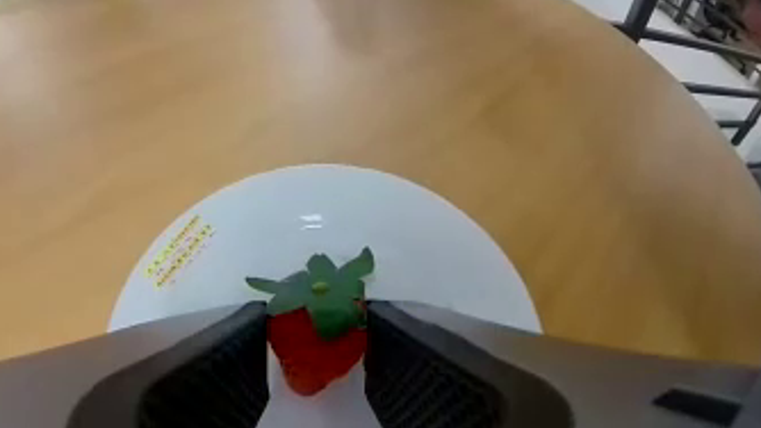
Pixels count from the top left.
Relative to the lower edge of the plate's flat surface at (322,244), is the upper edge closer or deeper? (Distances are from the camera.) deeper
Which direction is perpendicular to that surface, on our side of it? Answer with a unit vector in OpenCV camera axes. [0.13, -0.54, -0.83]
